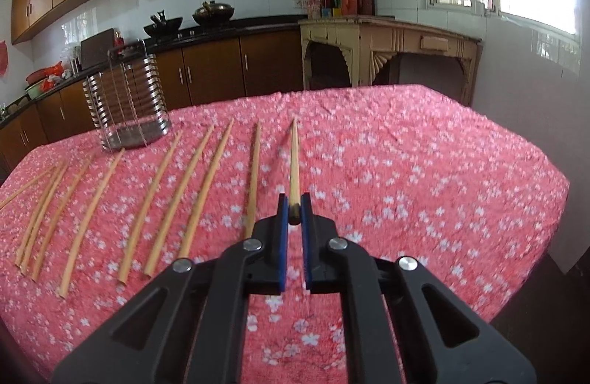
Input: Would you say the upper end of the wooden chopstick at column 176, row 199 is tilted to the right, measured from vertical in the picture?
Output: yes
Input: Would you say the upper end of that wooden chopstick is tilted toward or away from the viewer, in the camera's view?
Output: away
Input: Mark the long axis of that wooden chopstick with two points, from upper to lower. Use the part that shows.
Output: column 212, row 125 and column 147, row 275
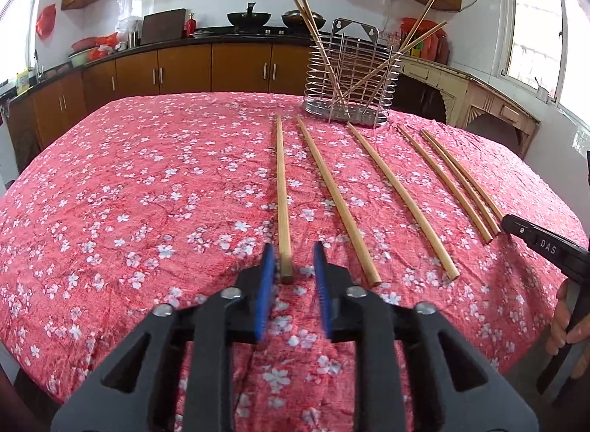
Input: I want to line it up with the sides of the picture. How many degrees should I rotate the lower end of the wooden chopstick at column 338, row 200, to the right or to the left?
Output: turn it 25° left
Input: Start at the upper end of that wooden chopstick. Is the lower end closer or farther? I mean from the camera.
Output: closer
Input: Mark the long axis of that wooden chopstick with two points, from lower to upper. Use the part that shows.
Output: column 376, row 285 and column 297, row 117
